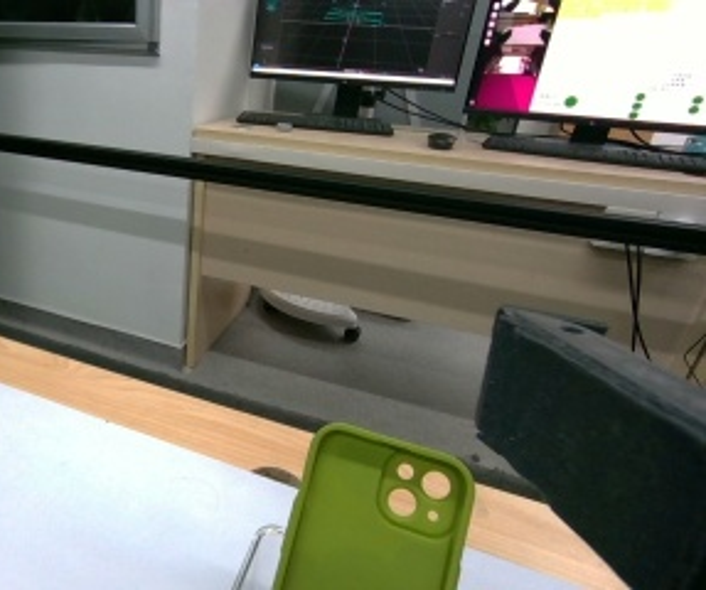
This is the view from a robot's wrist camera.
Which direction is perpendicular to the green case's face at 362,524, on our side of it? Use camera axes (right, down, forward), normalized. x=0.03, y=-0.29, z=-0.96
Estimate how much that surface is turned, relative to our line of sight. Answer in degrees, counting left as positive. -2
